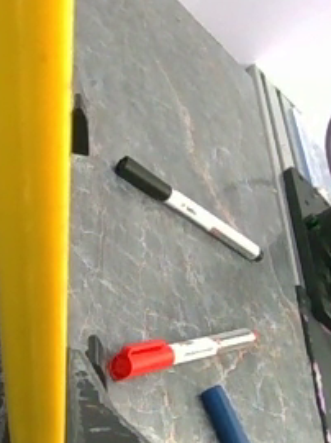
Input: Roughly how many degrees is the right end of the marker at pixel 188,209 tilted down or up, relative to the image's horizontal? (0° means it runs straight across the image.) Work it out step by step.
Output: Ends: right 260,256; left 117,162
Result: Down by 33 deg
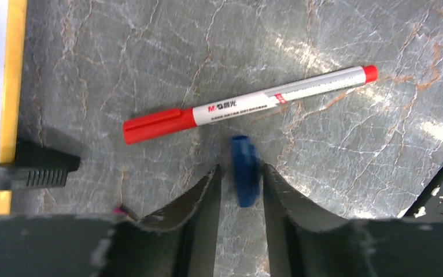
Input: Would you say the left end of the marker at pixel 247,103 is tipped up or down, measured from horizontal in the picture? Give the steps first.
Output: Ends: left 123,135; right 377,70
Result: Down
